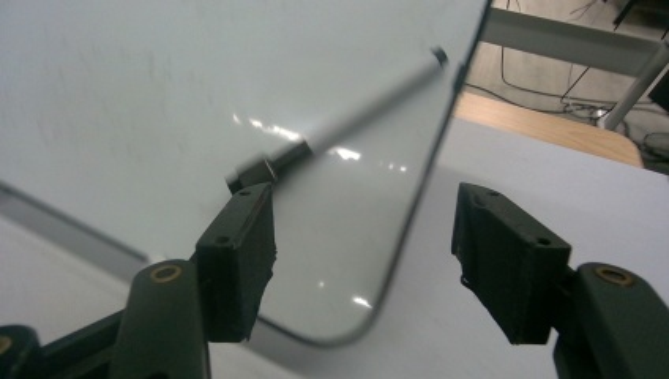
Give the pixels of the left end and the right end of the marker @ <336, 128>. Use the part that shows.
<232, 194> and <447, 57>
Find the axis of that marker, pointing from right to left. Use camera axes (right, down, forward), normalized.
x=-0.85, y=0.52, z=0.11
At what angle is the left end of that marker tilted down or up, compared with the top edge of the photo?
33° down
